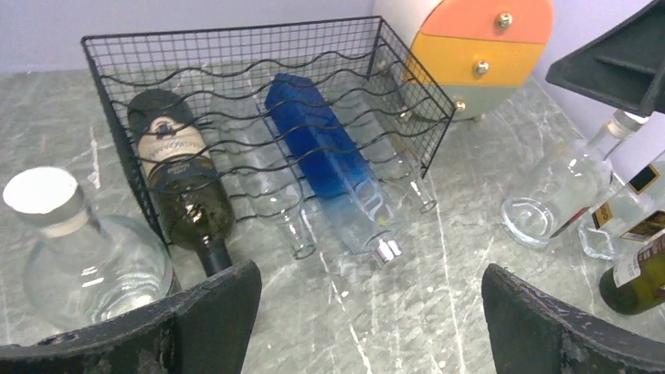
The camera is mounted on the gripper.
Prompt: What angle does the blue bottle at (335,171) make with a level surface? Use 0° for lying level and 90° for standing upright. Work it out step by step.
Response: Ends: upper (281,72); lower (385,263)
Axis, lower to upper (right, down, forward): (-0.41, -0.78, 0.46)
Up: (0.15, -0.61, -0.78)
Result: 3 deg

